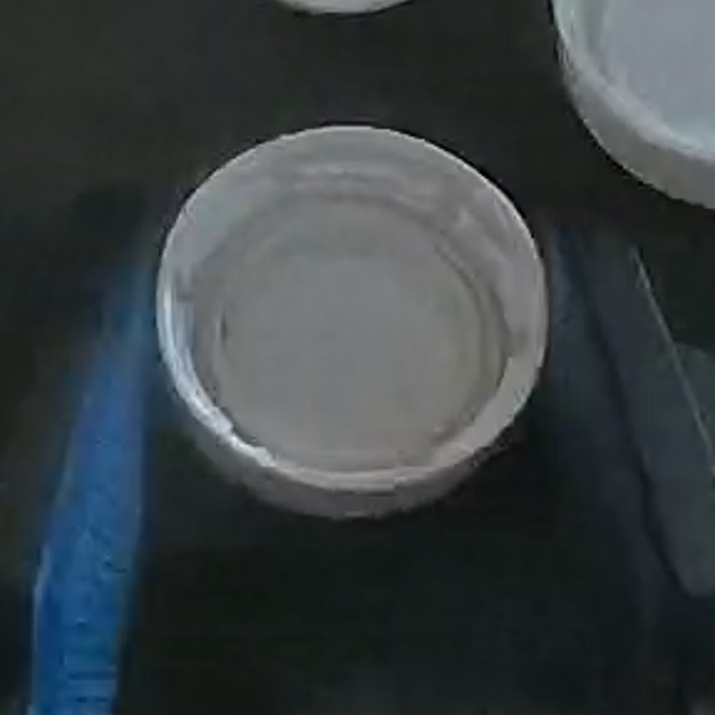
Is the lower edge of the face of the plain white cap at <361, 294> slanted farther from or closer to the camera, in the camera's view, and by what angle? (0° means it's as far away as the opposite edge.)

closer to the camera by 10°

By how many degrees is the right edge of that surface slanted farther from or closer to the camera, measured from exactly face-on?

closer to the camera by 8°

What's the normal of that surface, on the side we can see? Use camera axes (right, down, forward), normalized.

x=-0.14, y=-0.13, z=-0.98

